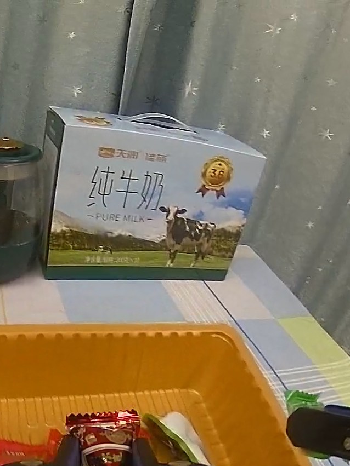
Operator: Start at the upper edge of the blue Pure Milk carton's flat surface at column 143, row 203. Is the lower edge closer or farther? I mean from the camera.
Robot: Farther
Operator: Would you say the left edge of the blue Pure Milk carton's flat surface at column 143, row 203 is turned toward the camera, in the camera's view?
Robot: Yes
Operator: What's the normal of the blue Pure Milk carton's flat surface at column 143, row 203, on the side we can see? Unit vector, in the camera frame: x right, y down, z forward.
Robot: x=0.40, y=0.43, z=-0.81
